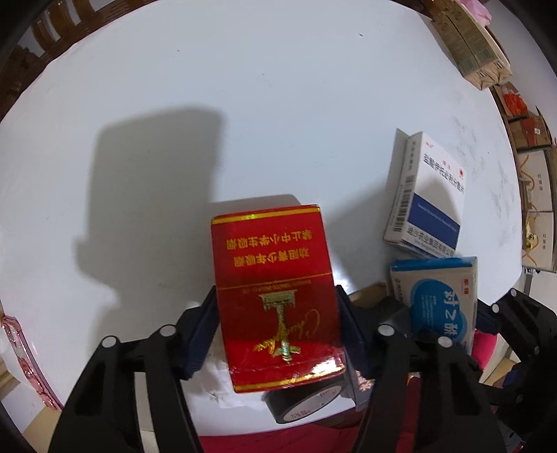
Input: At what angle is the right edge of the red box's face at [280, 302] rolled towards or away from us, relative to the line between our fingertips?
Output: 3° away from us.
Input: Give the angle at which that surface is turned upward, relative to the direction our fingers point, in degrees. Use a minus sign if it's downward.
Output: 30
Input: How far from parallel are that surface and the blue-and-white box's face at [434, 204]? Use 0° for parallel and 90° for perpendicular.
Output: 17°.
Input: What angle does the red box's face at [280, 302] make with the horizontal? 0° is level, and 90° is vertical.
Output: 18°.
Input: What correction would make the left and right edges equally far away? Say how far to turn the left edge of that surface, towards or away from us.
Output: Turn it 5° away from us.
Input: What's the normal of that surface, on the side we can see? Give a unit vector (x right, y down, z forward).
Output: (0.08, -0.28, -0.96)
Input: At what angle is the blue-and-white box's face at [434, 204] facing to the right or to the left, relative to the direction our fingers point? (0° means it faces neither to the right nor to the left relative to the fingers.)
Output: 5° to the right.
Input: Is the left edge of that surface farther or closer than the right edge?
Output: Closer.
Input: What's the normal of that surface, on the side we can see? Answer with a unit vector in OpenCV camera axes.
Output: (0.10, 0.02, -0.99)
